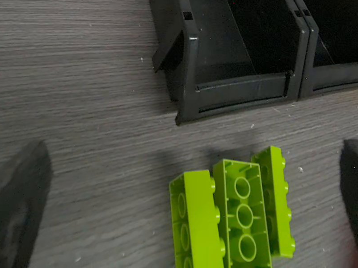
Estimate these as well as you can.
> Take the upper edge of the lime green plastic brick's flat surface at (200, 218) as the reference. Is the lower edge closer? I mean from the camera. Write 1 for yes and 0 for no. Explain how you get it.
Normal (right, down, forward): [0.34, -0.31, -0.89]
Result: 1
